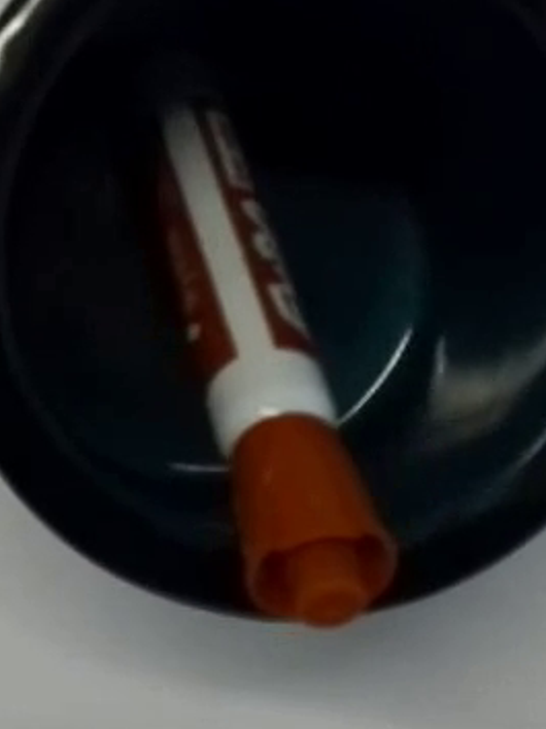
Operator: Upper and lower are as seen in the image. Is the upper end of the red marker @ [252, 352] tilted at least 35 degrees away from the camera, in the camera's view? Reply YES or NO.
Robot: YES
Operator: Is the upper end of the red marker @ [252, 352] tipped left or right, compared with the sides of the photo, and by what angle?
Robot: left by 17 degrees
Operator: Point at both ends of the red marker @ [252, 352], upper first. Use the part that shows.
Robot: [167, 79] and [336, 625]
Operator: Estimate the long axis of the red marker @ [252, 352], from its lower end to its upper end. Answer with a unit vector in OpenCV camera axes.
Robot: x=-0.22, y=-0.69, z=0.69
